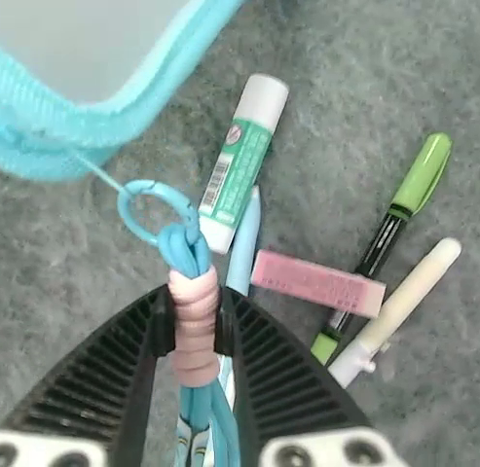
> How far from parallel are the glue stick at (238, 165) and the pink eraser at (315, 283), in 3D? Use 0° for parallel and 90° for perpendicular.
87°
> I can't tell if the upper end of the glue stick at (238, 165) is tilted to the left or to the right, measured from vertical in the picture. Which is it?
to the right
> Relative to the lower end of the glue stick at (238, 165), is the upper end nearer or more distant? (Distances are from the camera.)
more distant
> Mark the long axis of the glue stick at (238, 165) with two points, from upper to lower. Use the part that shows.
(271, 76) and (206, 248)
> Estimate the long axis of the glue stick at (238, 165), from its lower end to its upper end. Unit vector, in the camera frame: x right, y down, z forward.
[0.35, -0.93, 0.10]
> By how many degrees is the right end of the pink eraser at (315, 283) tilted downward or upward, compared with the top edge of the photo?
downward by 17°
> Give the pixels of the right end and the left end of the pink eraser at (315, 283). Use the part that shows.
(381, 304) and (254, 264)
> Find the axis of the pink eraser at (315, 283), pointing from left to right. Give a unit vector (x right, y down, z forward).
[0.96, 0.29, -0.03]
